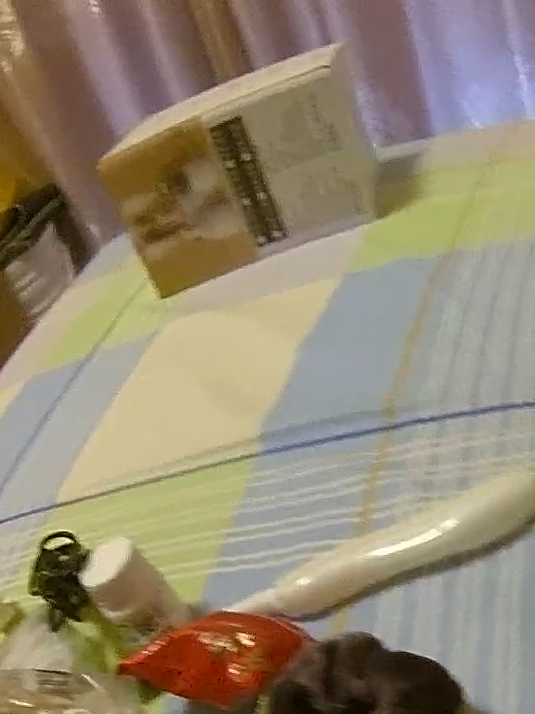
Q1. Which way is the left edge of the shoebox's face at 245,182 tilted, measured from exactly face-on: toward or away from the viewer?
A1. away from the viewer

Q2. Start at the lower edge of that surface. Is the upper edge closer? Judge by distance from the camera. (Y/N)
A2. Y

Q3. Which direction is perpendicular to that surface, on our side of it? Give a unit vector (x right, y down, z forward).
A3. [-0.10, 0.52, -0.85]

